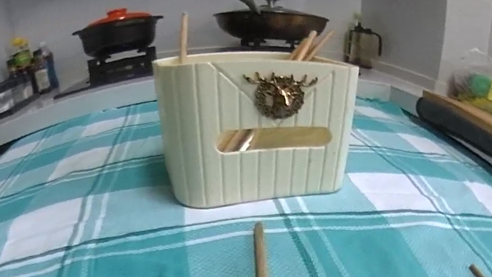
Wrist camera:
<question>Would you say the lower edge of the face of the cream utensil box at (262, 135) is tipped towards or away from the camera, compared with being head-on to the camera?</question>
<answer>Away</answer>
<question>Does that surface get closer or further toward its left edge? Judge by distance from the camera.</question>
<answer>Closer</answer>
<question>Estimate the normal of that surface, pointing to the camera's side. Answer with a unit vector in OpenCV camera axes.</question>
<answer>(0.30, 0.31, -0.90)</answer>
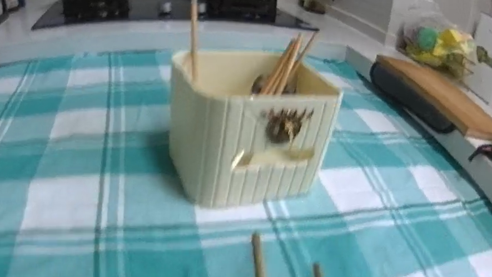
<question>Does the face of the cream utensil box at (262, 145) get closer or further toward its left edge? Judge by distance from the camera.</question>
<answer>Closer</answer>
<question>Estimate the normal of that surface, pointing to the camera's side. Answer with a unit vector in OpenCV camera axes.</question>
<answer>(0.39, 0.53, -0.75)</answer>
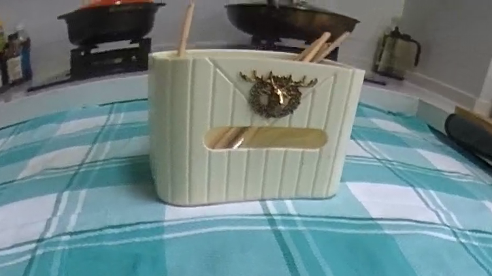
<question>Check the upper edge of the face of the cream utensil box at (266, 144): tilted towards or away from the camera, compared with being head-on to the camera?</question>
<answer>Towards</answer>
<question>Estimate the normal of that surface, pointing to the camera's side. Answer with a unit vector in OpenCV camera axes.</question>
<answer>(0.27, 0.28, -0.92)</answer>
